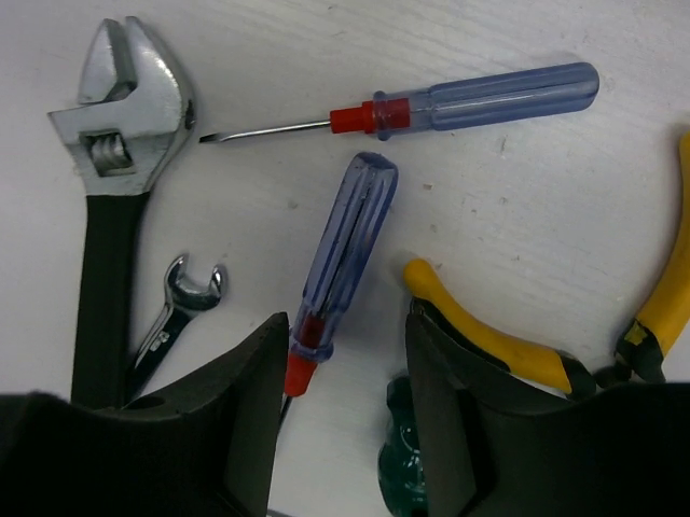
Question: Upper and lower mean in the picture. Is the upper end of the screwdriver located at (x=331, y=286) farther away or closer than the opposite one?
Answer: Closer.

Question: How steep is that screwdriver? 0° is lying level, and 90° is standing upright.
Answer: 2°.

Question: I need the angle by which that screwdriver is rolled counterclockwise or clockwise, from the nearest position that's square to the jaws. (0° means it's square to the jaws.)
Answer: 22° clockwise.

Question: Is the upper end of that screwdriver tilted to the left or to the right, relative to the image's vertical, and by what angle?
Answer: 20° to the right.

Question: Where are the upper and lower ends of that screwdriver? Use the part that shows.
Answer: (x=379, y=155) and (x=281, y=422)

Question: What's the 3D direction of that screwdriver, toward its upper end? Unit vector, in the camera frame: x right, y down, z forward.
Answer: (0.33, -0.89, -0.33)

